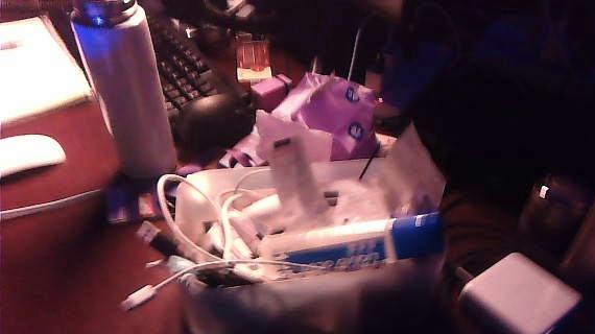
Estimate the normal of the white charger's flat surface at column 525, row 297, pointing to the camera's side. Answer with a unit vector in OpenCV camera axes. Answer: (-0.02, -0.82, -0.58)
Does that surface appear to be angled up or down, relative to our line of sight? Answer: up
